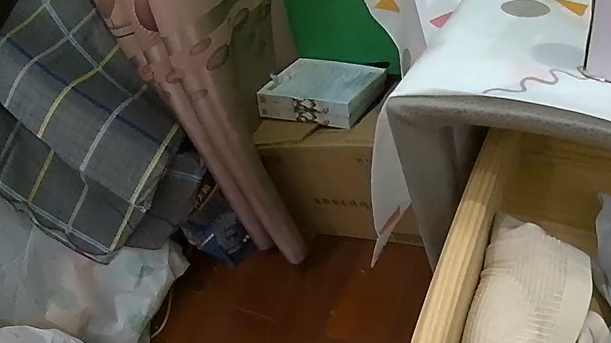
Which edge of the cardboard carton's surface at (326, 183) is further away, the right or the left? left
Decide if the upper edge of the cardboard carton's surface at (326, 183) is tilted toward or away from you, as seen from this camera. toward
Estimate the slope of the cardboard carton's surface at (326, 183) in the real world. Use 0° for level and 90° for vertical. 90 degrees
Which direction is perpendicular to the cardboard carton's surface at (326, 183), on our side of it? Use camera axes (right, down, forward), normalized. (-0.41, 0.72, -0.56)
